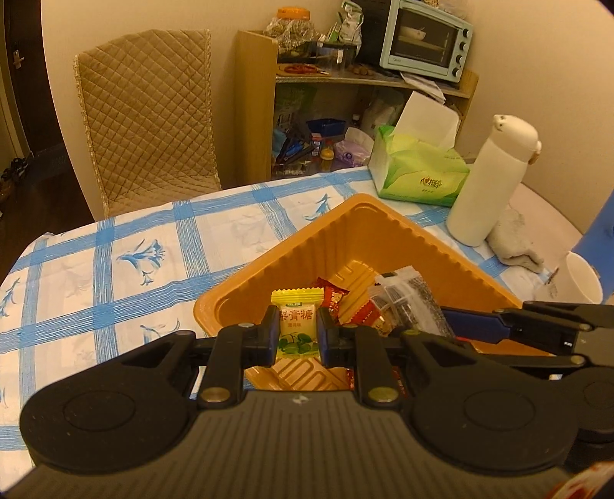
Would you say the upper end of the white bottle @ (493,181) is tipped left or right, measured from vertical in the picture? right
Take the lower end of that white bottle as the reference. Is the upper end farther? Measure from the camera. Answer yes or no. no
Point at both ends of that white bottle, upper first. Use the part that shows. (522,120) and (459,241)
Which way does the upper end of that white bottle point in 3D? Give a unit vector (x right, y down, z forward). x=0.12, y=-0.67, z=-0.73
